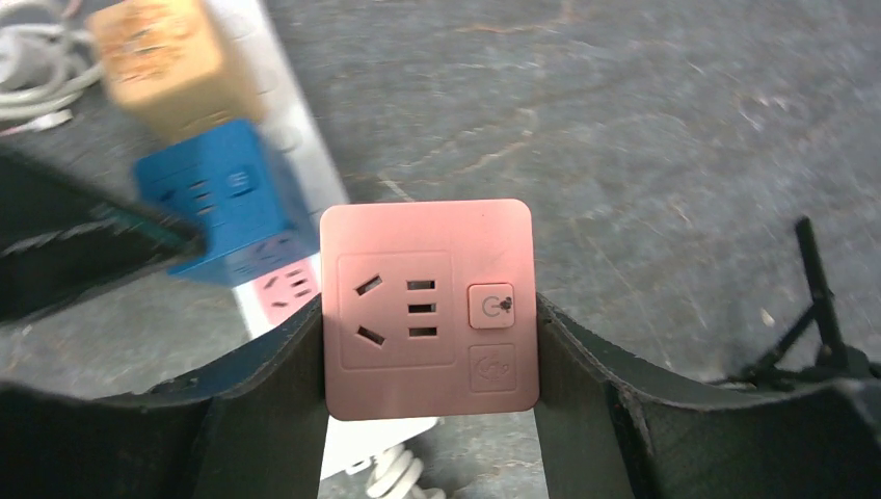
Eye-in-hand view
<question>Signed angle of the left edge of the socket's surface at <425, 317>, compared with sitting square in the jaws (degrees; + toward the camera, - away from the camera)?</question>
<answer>3</answer>
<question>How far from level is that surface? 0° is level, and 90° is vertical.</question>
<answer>7°</answer>
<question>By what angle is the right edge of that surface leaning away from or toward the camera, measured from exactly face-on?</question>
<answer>Away from the camera by 1°</answer>
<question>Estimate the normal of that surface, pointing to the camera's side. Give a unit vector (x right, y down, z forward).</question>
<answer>[0.05, -0.06, -1.00]</answer>
